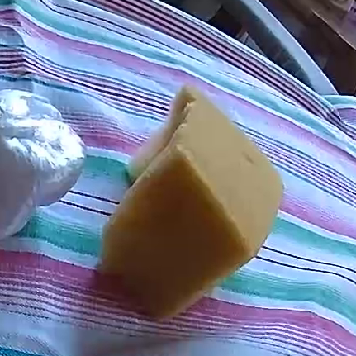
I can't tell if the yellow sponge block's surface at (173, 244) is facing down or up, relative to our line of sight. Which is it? down
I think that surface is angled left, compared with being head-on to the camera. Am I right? yes
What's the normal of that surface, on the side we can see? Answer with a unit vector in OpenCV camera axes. [-0.37, 0.32, -0.87]
